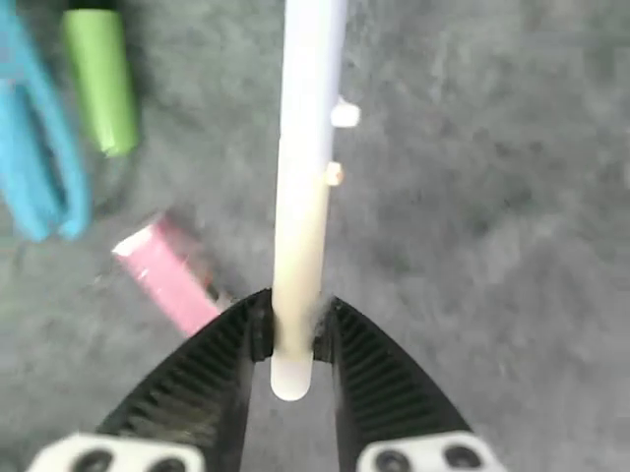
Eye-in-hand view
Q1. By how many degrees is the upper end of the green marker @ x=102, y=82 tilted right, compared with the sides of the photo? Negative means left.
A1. -11

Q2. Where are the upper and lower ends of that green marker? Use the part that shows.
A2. x=87, y=0 and x=117, y=156

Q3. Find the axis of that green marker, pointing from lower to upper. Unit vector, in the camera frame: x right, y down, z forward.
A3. (0.00, -0.90, -0.44)

